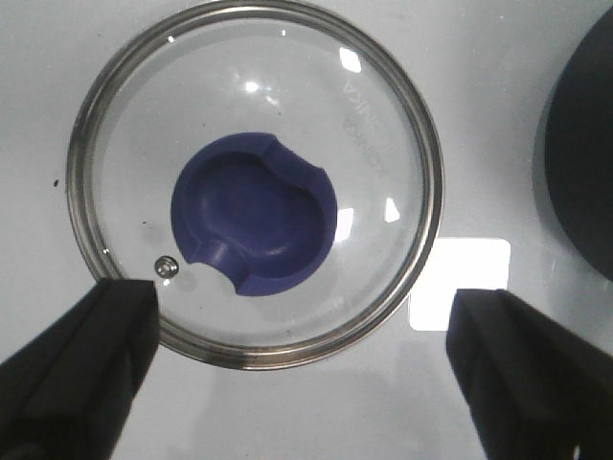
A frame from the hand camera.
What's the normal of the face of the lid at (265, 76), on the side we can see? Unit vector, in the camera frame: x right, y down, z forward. (0.05, 0.21, -0.98)
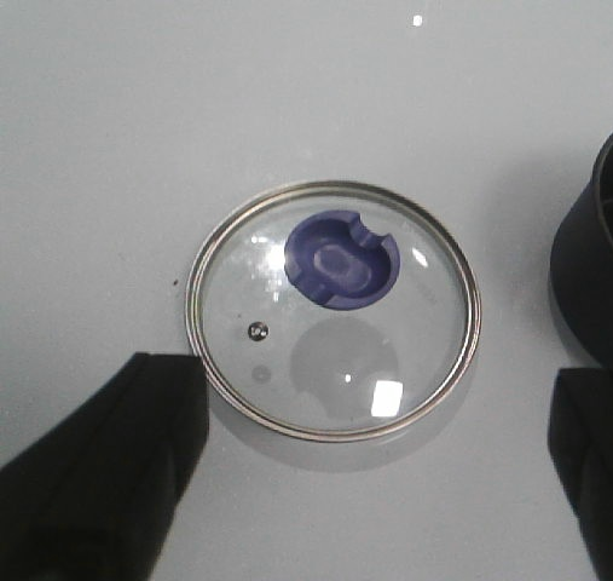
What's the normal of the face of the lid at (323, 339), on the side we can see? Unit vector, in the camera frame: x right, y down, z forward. (0.00, -0.45, -0.89)
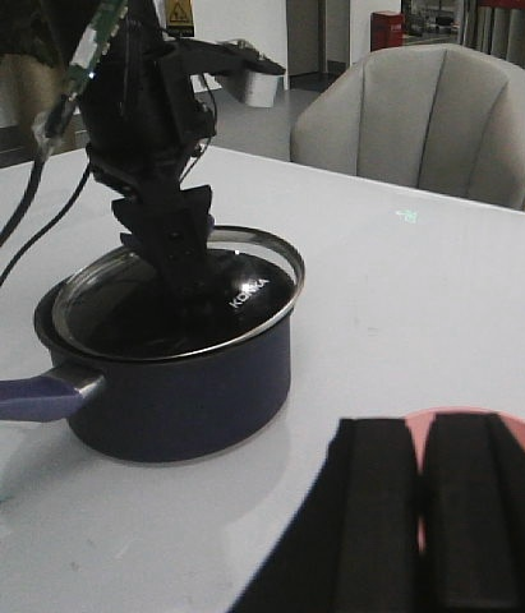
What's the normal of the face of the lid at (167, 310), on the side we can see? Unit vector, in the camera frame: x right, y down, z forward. (-0.08, -0.87, -0.49)
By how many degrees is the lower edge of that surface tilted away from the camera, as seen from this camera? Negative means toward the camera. -61
